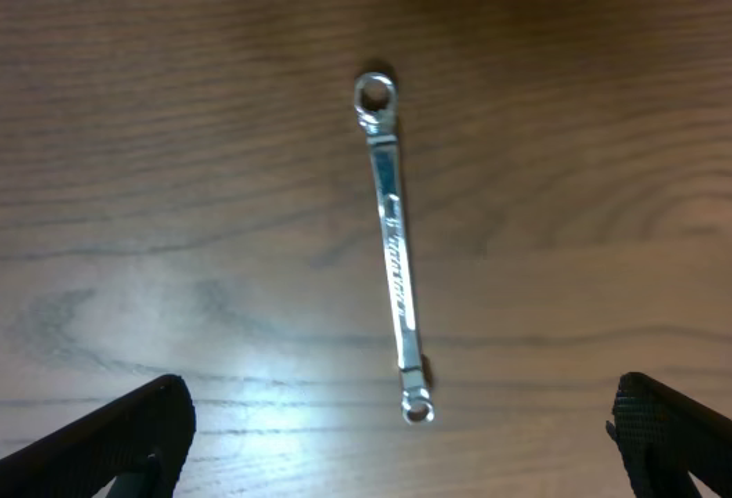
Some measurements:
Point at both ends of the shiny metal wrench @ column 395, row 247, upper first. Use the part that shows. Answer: column 372, row 73 and column 418, row 422
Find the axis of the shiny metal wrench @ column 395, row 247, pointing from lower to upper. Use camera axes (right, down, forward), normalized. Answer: (-0.14, -0.95, -0.27)
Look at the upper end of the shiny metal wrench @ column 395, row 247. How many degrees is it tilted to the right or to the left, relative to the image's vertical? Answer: 7° left.
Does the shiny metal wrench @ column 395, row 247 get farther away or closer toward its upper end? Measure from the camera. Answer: Closer.
